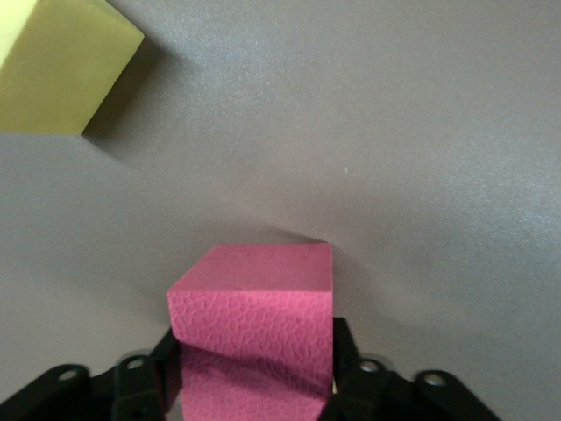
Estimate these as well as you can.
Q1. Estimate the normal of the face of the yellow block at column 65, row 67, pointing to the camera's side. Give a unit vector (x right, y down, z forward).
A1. x=0.76, y=0.65, z=0.02

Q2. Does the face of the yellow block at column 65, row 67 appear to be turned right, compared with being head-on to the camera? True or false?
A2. True.

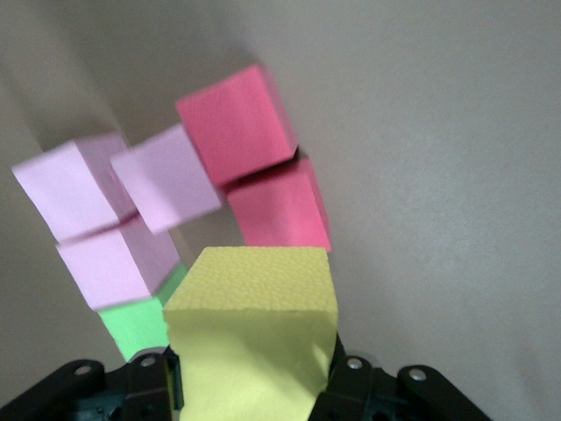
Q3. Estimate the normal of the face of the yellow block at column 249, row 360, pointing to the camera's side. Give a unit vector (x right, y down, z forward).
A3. x=-0.04, y=0.30, z=-0.95

